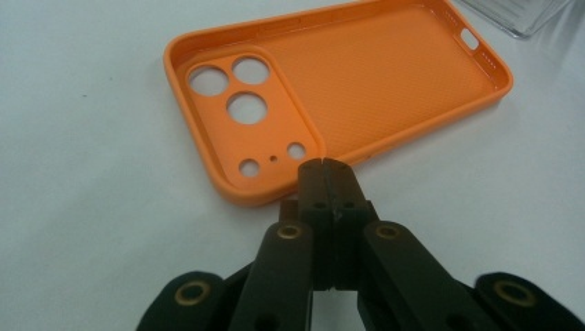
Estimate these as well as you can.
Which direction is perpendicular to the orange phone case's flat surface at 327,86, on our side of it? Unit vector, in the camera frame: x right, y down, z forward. [0.16, -0.40, -0.90]
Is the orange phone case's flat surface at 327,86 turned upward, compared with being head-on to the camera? yes
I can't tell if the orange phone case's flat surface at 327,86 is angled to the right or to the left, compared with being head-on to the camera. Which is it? right
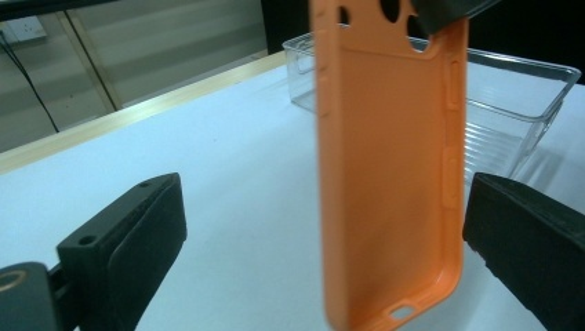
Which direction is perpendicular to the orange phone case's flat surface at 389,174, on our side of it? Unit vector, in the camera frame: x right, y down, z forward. [0.46, 0.04, -0.89]
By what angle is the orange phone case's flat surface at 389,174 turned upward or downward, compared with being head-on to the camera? down by 5°
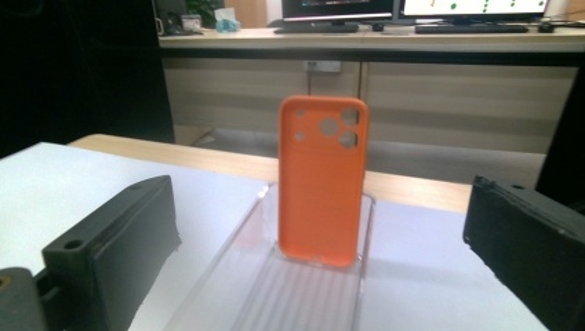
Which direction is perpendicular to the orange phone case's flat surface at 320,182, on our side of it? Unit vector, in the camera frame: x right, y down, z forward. [-0.26, 0.25, -0.93]
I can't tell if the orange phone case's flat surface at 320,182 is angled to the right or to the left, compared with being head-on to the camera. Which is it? left
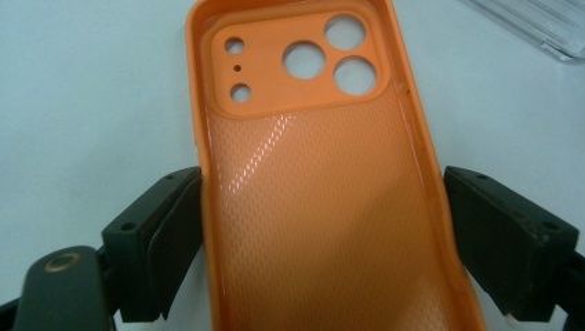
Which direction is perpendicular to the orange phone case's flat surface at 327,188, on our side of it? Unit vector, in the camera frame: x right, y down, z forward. [-0.02, -0.24, -0.97]
